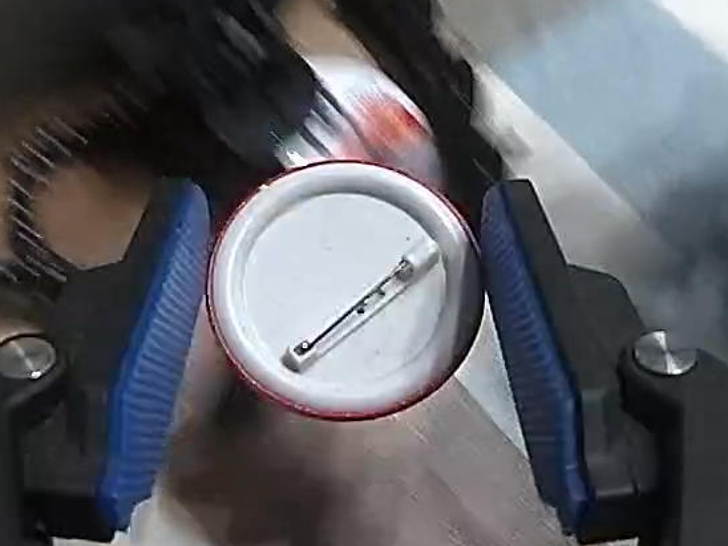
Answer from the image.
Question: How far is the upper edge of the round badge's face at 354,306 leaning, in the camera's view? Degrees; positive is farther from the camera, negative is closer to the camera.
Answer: 17

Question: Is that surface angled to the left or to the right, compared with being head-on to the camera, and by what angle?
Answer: Right by 1°.

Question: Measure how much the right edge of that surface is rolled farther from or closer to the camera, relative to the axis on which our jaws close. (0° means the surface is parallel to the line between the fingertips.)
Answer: 0°.

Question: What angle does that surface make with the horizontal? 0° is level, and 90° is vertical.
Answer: 6°.

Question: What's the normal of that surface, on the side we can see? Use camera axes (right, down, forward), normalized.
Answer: x=0.03, y=-0.33, z=-0.94

